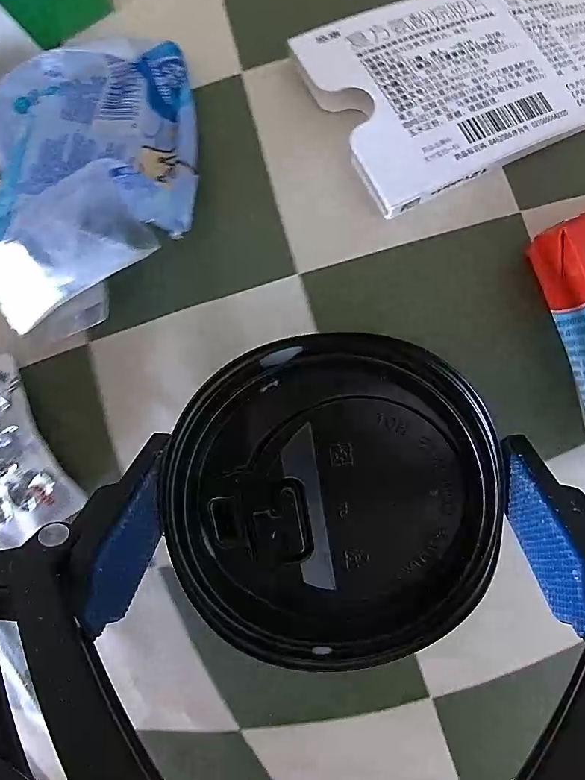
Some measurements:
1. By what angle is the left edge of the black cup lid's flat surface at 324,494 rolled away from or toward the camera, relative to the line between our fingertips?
2° toward.
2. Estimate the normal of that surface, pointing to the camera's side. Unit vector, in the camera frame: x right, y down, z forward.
[-0.06, 0.00, -1.00]
